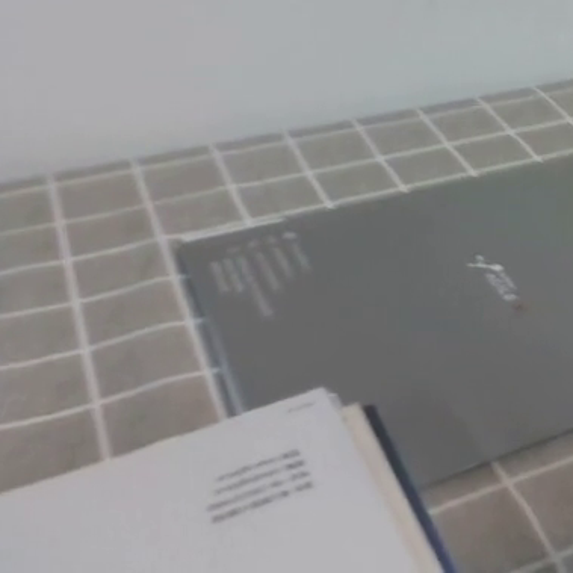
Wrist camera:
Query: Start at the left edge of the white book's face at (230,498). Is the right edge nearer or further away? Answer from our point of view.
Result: nearer
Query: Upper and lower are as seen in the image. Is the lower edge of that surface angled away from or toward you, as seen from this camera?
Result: toward
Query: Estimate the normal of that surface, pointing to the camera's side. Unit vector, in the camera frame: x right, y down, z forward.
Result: [-0.07, -0.80, -0.59]
